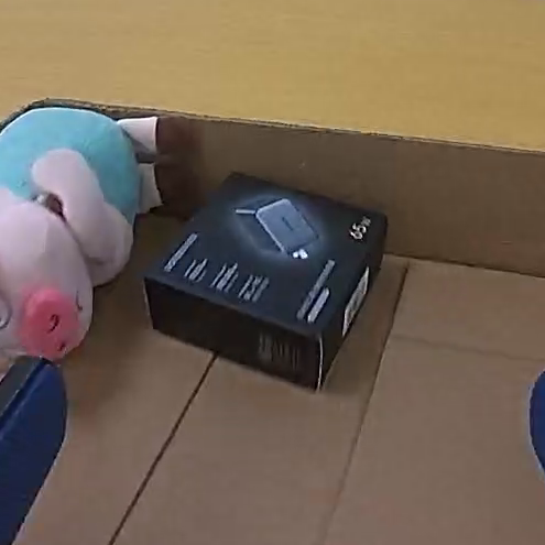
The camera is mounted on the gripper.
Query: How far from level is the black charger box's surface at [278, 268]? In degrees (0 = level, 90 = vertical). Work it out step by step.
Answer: Normal (right, down, forward): [0.00, -0.70, -0.72]
Up: [-0.06, -0.74, -0.68]
Result: 5°.
